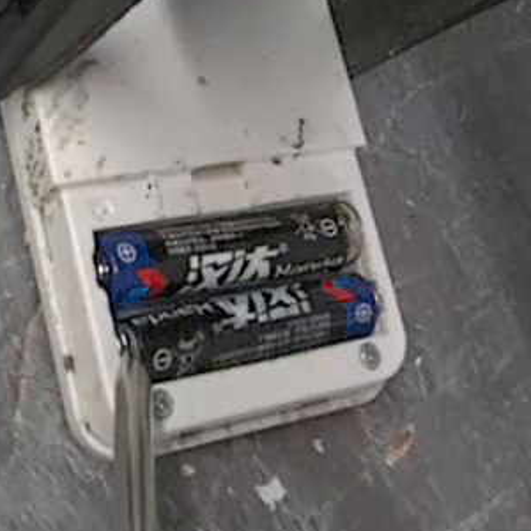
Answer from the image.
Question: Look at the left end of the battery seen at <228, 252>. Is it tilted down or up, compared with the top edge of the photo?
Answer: down

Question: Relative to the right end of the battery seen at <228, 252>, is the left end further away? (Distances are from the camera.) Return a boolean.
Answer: false

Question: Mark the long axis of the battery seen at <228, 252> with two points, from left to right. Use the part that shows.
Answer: <97, 275> and <360, 229>

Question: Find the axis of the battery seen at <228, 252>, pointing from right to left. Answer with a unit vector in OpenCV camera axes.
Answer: (-0.82, 0.14, -0.55)

